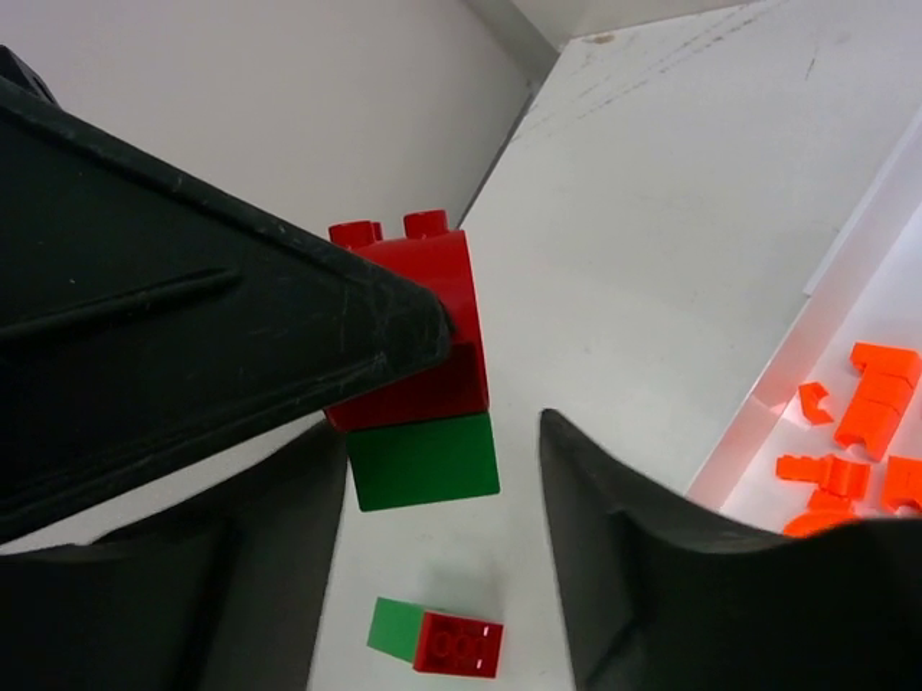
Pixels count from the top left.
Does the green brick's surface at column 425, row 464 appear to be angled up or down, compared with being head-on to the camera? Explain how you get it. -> Normal (right, down, forward): [0.01, 0.28, -0.96]
Result: down
